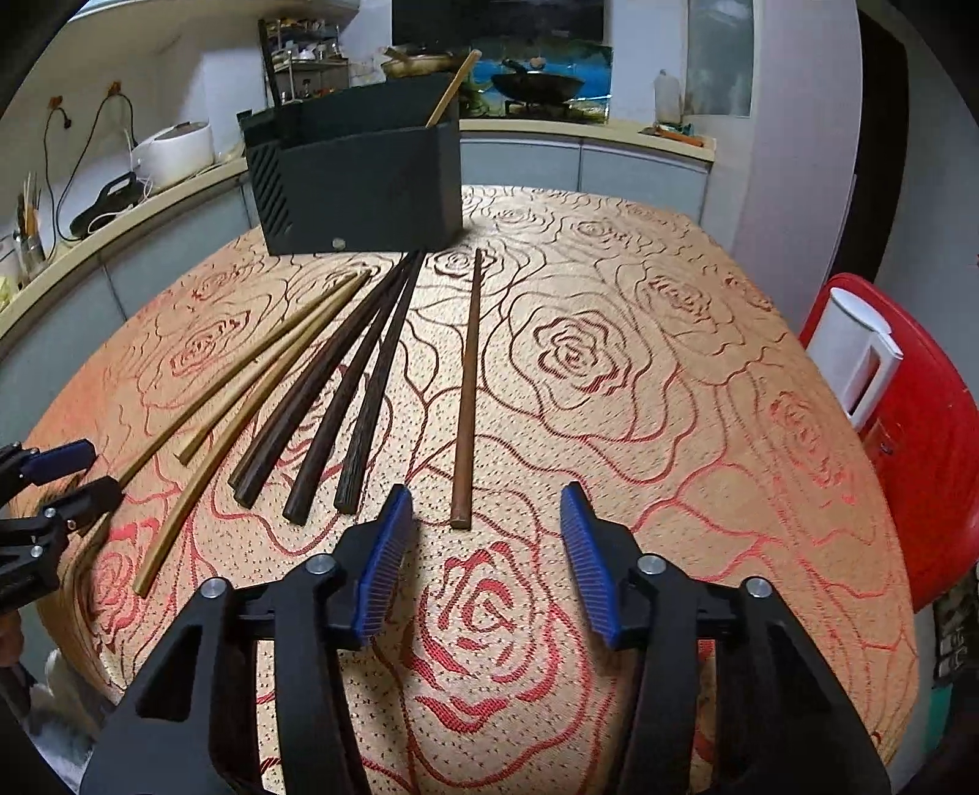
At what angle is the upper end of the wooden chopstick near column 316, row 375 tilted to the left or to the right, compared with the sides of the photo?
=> Right by 36 deg.
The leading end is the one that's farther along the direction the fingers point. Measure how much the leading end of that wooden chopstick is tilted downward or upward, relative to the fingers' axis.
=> Up by 29 deg.
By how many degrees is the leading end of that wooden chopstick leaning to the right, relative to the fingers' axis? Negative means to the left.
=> 11
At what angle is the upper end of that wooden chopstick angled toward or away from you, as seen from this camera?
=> Away by 45 deg.
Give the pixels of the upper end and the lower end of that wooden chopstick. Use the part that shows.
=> column 410, row 257 and column 236, row 501
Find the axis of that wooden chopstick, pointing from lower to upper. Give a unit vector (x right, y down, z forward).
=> (0.16, -0.68, 0.72)
